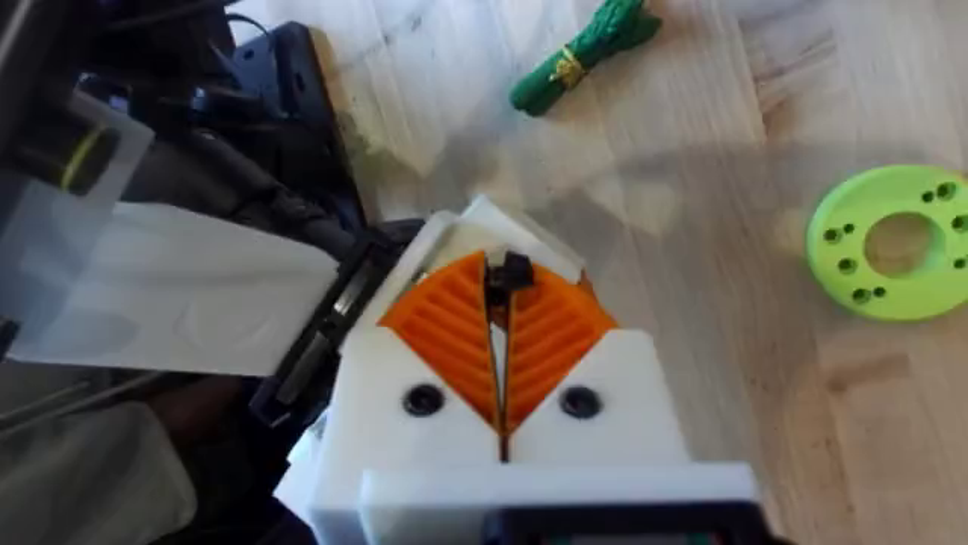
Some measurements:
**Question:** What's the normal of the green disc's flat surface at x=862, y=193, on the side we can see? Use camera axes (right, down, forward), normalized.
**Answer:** [-0.33, 0.11, -0.94]

